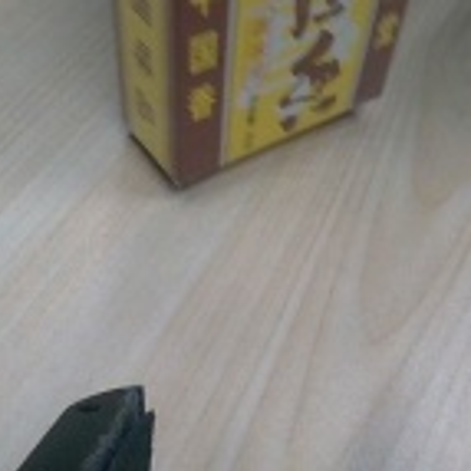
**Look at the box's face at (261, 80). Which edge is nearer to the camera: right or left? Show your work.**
Normal (right, down, forward): [0.58, 0.61, -0.54]
Result: Left.

